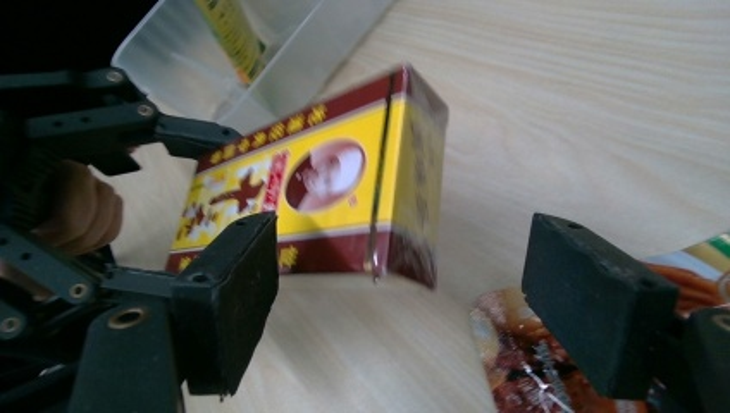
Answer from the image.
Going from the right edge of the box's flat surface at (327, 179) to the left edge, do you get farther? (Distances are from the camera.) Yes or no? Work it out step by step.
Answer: Normal (right, down, forward): (-0.62, -0.33, -0.71)
Result: yes
